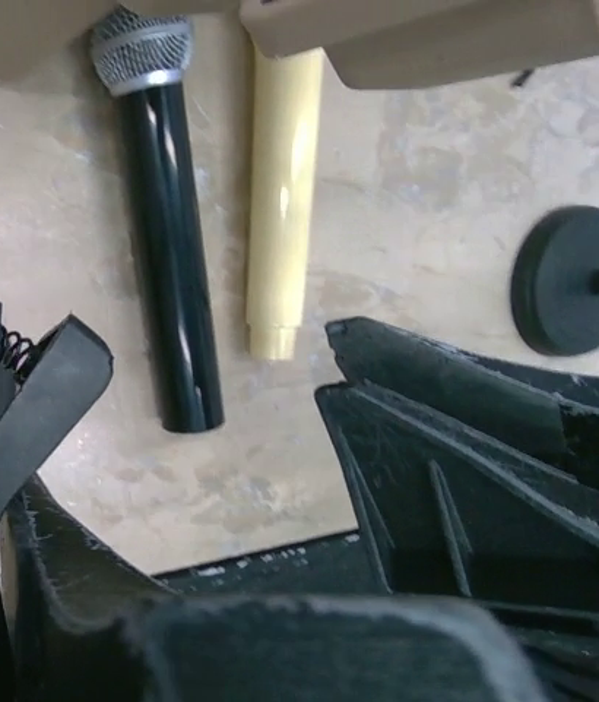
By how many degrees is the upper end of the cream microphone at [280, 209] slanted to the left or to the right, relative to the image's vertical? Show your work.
Ends: upper [287, 44]; lower [273, 359]
Result: to the right by 3°
